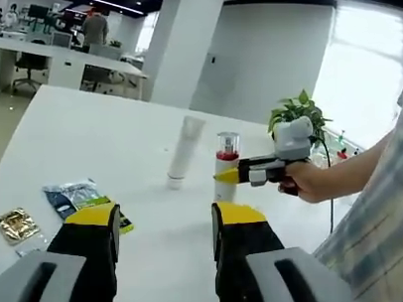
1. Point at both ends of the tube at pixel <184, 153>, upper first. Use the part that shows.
<195, 117> and <171, 188>
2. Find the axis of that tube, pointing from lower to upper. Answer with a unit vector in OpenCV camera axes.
x=0.32, y=-0.89, z=-0.33
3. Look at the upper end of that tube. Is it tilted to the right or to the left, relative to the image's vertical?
Right
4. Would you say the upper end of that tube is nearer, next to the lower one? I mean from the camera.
Yes
